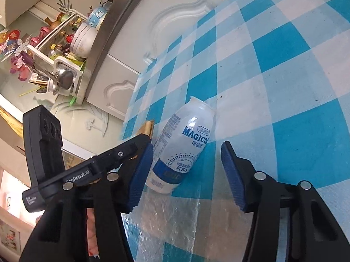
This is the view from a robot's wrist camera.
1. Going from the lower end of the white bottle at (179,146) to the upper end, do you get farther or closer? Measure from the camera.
Closer.
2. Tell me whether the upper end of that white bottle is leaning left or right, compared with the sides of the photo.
Right.
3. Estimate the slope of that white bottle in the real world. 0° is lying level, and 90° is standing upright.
5 degrees.
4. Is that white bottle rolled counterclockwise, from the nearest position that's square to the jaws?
No.
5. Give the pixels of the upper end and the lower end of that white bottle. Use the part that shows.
(202,100) and (156,191)
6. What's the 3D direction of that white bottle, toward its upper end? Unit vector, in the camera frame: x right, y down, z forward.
[0.43, -0.89, -0.16]
